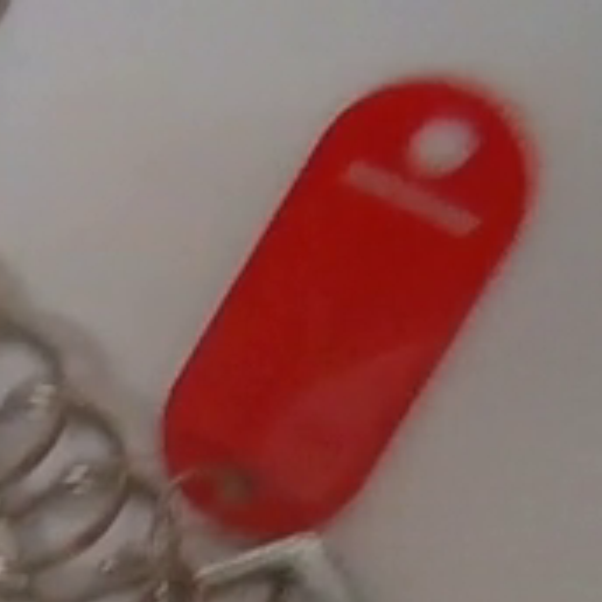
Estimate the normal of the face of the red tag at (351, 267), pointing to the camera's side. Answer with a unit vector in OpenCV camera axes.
[0.05, -0.37, -0.93]
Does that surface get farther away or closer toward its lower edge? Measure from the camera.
closer
